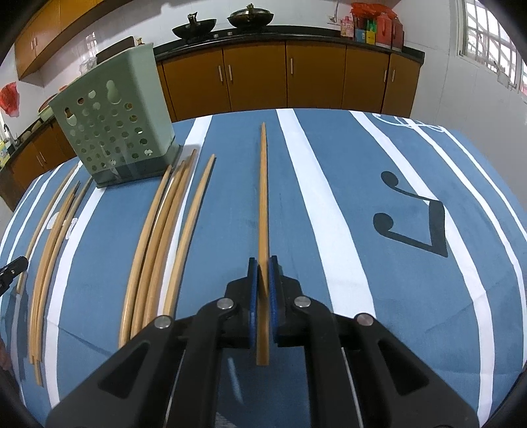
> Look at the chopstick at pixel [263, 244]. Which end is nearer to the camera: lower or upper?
The lower end
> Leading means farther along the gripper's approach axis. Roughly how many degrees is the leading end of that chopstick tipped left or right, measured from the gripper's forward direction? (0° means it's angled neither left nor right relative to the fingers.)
0°
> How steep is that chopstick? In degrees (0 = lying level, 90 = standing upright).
1°
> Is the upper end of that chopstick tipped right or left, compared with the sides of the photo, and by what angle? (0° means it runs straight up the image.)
0°
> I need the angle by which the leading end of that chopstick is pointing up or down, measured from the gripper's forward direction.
36° up
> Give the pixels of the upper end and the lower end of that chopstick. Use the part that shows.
[263, 122] and [264, 365]
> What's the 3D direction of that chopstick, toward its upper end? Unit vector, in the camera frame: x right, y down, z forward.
x=0.00, y=-0.78, z=0.63
